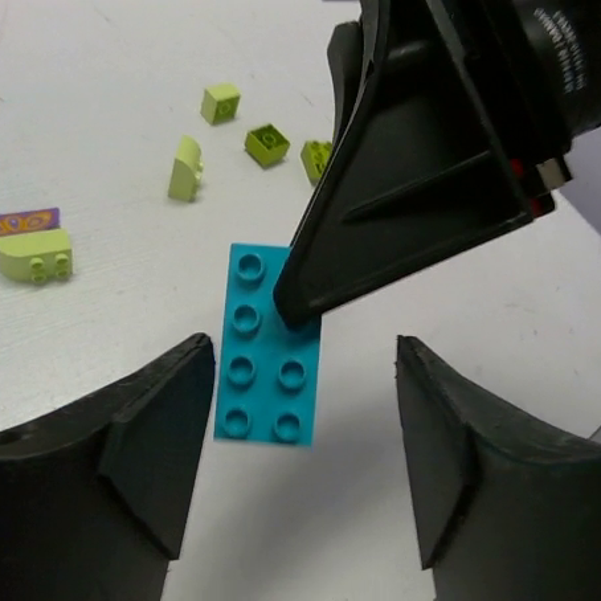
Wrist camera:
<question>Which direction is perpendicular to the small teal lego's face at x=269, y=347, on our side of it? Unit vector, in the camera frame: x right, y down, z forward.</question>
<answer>[0.04, -0.10, -0.99]</answer>
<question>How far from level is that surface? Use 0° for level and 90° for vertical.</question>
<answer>31°.</answer>
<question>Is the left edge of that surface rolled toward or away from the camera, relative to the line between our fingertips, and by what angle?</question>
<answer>5° toward.</answer>
